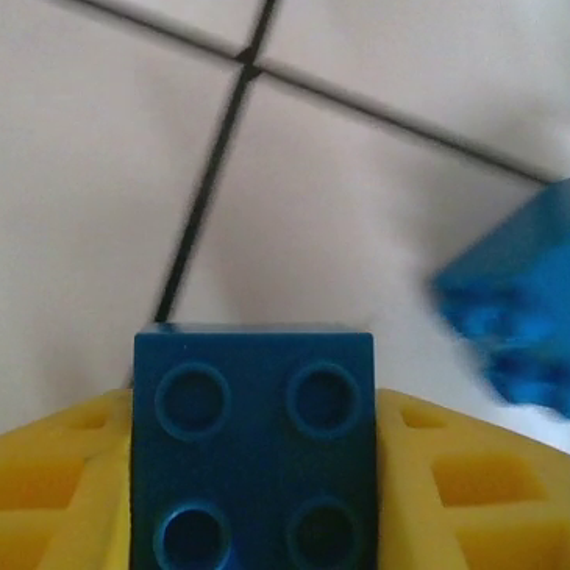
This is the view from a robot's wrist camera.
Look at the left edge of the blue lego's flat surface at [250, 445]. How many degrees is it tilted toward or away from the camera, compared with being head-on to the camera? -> Toward by 3 degrees
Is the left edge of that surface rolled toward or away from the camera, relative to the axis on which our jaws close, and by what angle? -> Toward by 1 degree
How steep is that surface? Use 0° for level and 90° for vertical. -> 12 degrees
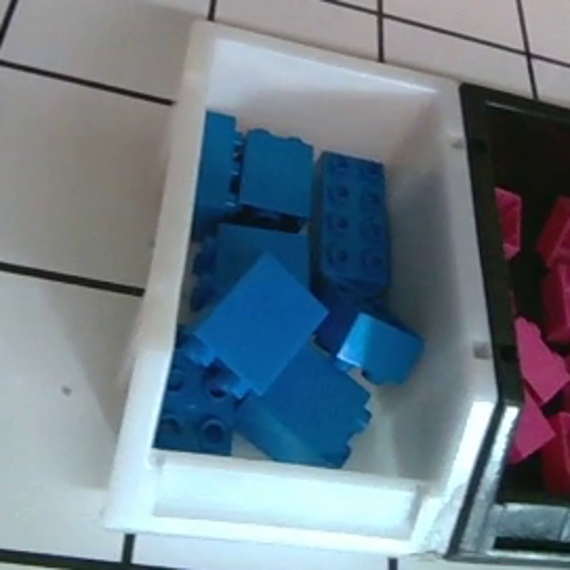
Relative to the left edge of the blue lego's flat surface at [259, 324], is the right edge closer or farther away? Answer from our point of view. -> Farther away
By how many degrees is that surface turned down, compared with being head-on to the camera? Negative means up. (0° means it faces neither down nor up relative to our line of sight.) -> -2
